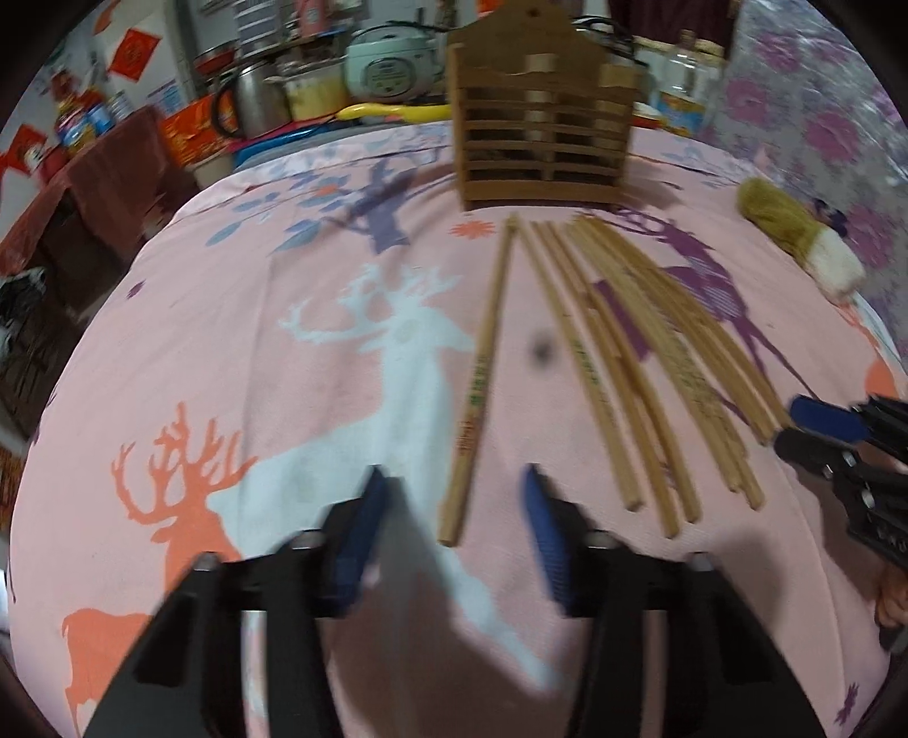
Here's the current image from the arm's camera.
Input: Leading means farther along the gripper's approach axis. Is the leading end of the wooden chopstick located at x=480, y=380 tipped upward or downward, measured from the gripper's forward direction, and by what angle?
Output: 40 degrees upward
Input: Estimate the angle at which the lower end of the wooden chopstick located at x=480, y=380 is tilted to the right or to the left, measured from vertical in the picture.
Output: 11 degrees to the left
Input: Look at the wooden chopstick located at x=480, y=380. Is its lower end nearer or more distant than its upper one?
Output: Nearer
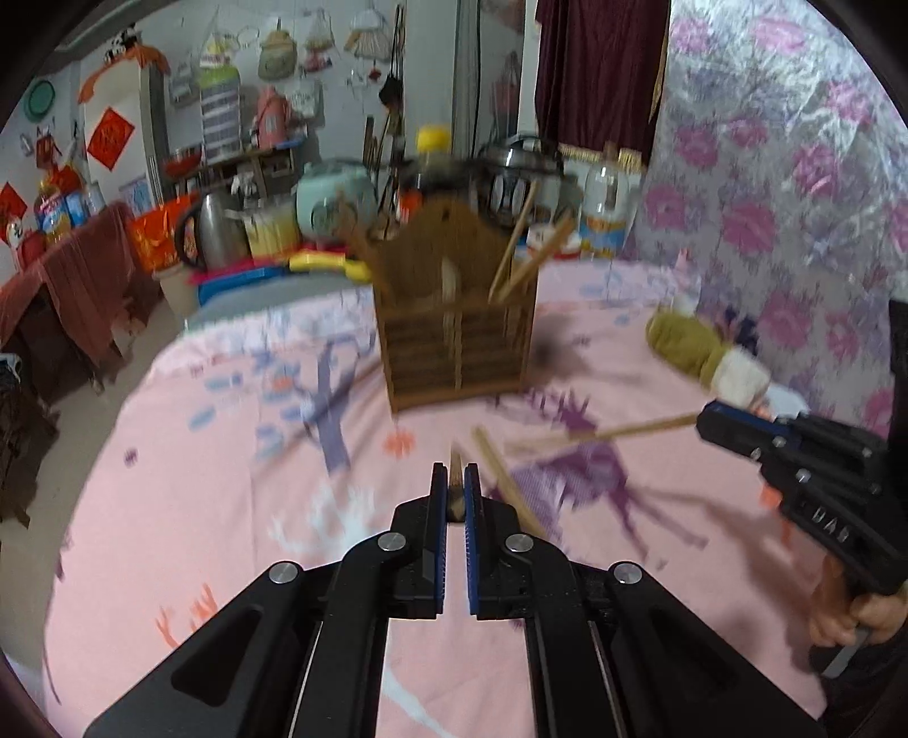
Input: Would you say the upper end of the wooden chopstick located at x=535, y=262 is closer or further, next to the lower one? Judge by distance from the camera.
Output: Closer
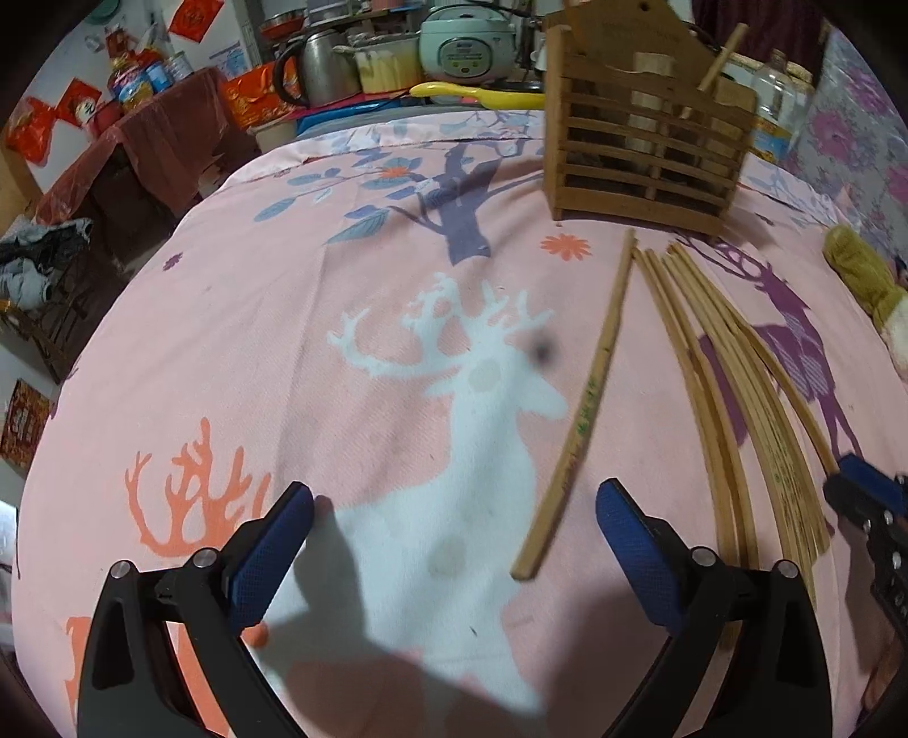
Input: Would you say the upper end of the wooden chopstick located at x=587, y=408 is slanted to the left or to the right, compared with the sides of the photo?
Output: To the right
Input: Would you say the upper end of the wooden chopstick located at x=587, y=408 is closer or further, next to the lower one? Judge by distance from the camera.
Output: Further
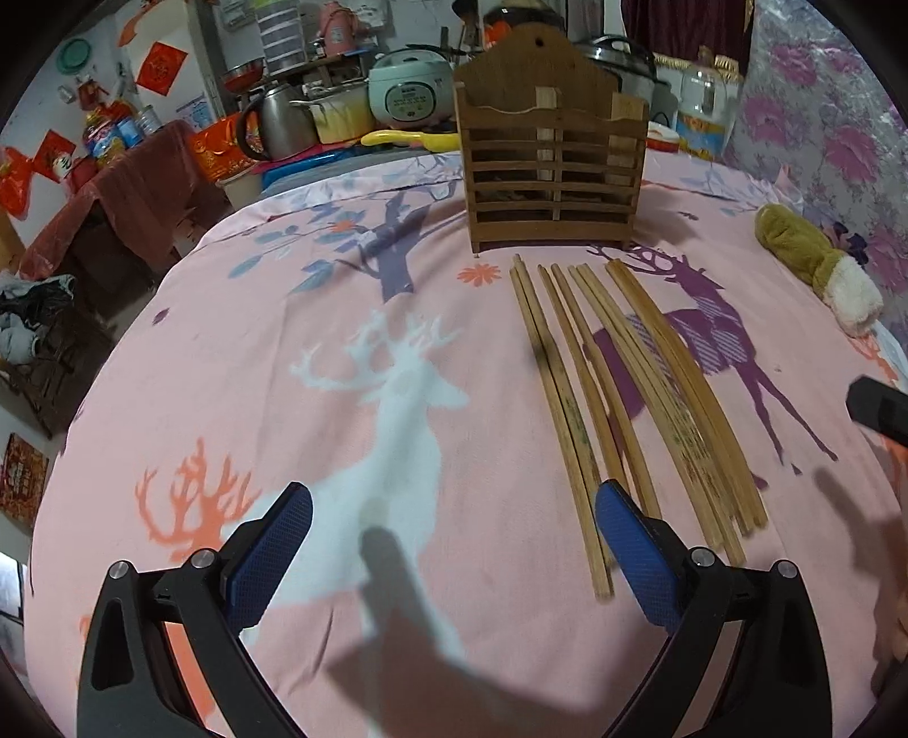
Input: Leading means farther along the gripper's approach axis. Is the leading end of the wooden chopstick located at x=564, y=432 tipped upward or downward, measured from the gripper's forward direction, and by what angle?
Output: 36 degrees upward
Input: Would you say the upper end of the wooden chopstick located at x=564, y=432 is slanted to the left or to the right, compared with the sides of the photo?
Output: To the left
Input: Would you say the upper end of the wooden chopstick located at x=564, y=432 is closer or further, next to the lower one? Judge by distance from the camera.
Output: Further
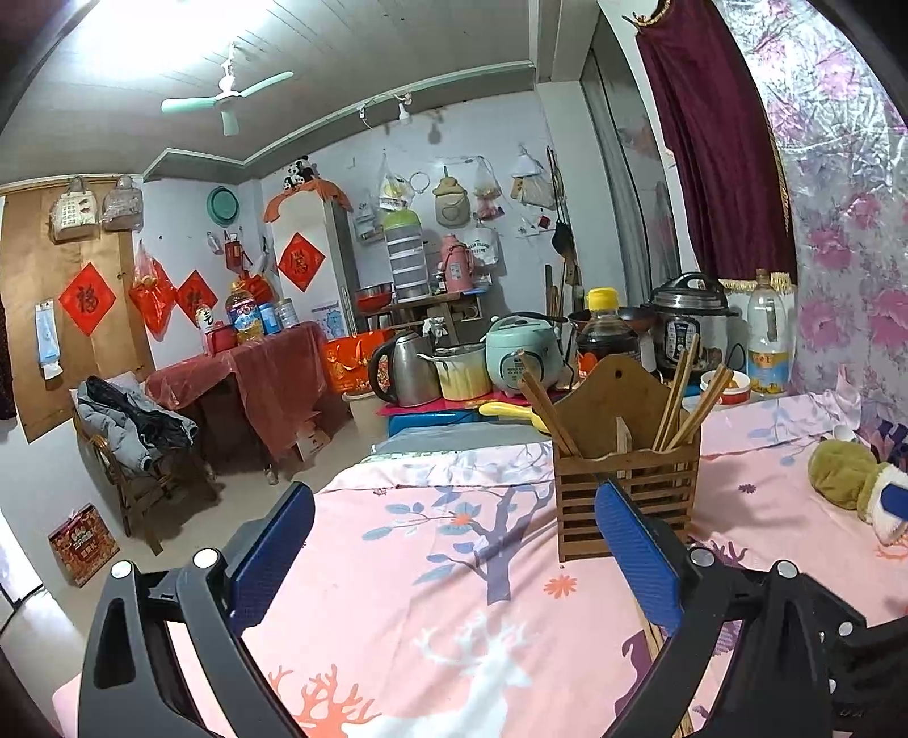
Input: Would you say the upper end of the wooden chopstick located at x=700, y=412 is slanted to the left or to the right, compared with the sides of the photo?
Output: To the right
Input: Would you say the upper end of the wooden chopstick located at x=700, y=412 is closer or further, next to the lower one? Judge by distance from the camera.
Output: Closer
